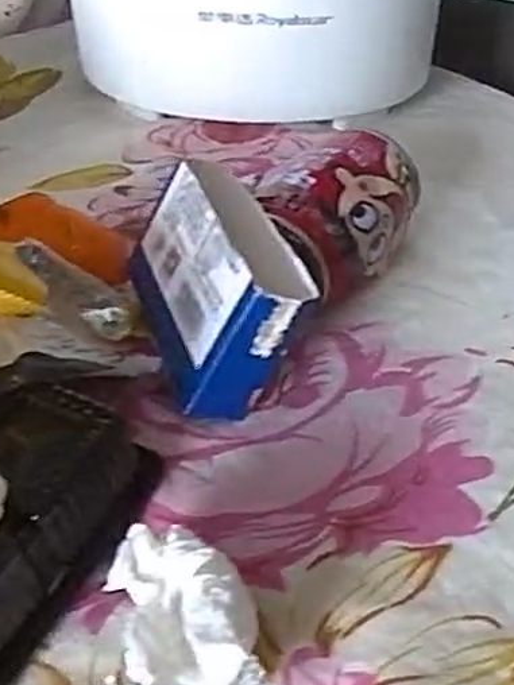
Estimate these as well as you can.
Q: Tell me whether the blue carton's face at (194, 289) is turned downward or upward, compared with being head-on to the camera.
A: upward
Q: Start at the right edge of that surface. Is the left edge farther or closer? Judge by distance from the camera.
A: farther
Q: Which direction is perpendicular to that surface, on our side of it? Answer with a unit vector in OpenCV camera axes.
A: (-0.83, -0.16, -0.54)
